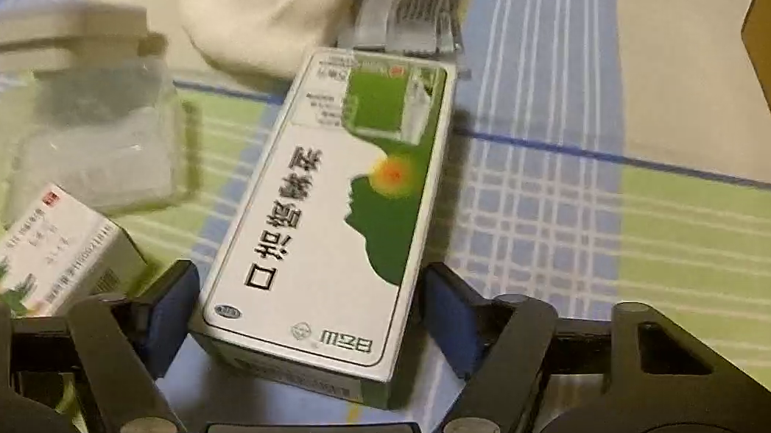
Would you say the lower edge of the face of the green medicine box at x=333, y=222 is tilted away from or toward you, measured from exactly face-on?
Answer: toward
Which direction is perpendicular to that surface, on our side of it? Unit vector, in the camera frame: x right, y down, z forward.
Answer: (-0.02, -0.53, -0.85)
